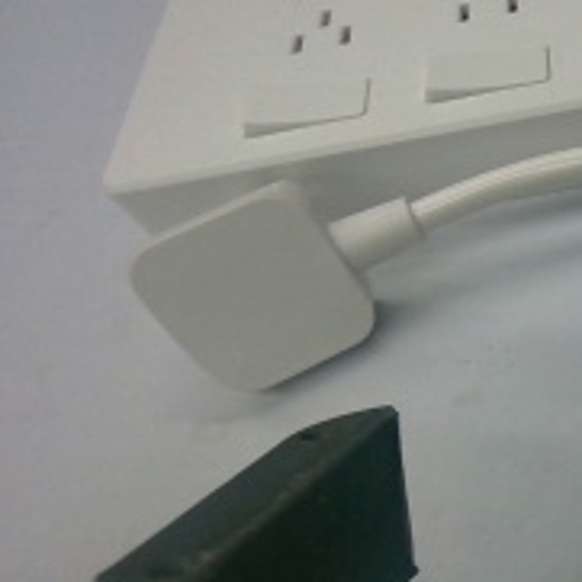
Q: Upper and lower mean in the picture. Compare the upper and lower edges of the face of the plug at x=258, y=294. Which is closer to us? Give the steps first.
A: Normal (right, down, forward): x=-0.07, y=0.35, z=-0.93
Result: upper
